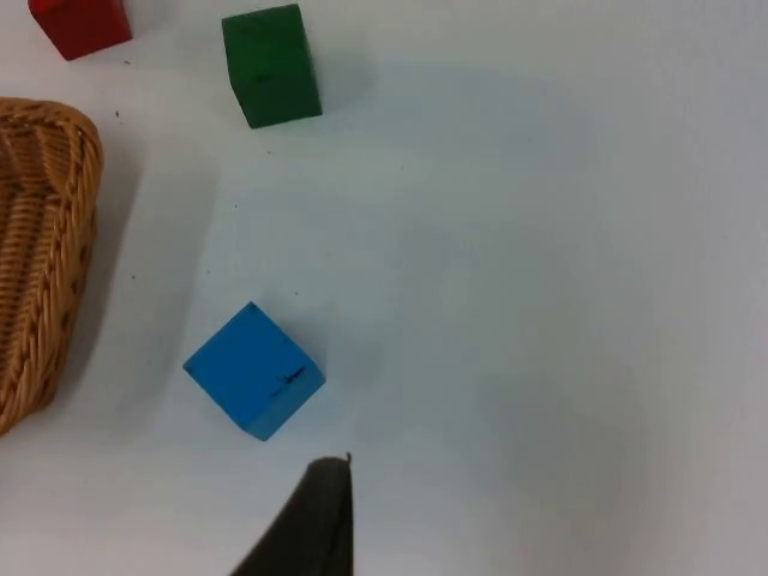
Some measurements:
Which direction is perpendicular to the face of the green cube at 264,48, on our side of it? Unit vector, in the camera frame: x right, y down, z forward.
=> x=-0.06, y=-0.34, z=-0.94
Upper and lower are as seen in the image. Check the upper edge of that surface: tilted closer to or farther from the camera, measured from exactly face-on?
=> Farther.
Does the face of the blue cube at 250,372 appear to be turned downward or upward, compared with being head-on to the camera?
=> Up.
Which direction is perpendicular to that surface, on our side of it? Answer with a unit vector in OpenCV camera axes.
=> x=-0.05, y=-0.34, z=-0.94
